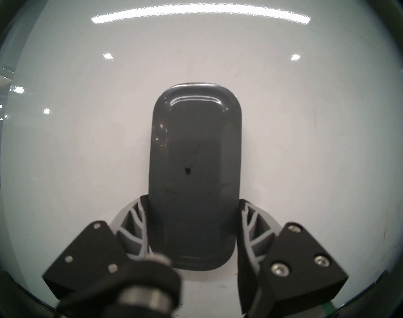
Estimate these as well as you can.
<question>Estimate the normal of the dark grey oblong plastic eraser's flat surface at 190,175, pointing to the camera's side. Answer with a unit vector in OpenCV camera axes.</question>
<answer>x=-0.06, y=0.07, z=-1.00</answer>
